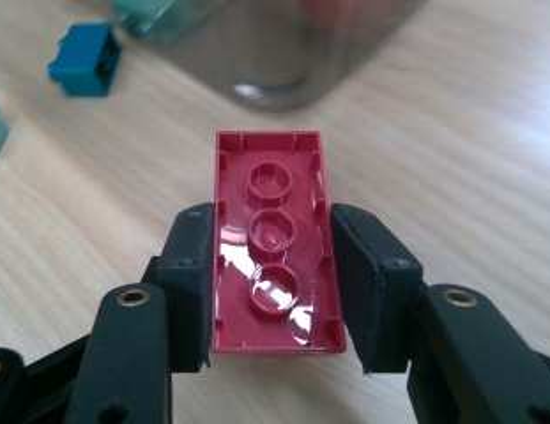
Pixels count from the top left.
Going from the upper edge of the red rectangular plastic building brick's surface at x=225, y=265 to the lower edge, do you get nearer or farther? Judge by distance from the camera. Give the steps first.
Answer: Normal (right, down, forward): (0.09, -0.49, -0.87)
Result: Nearer
